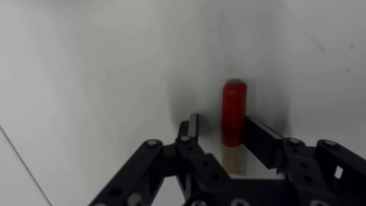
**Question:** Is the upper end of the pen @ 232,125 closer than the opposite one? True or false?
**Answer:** true

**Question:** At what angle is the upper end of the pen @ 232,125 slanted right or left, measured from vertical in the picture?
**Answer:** 4 deg right

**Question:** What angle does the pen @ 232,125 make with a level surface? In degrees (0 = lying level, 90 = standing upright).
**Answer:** 1 deg

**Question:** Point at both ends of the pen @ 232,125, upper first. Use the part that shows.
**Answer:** 235,79 and 228,173

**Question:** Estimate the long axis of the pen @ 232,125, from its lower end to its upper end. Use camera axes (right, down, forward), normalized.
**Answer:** (-0.03, -0.92, -0.39)

